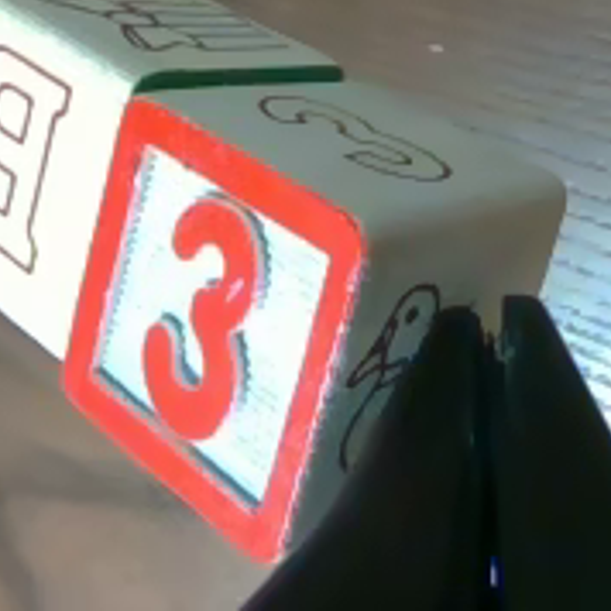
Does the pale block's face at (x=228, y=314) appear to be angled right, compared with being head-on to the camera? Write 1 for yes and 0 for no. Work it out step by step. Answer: Normal (right, down, forward): x=-0.66, y=0.16, z=-0.73
Result: 0
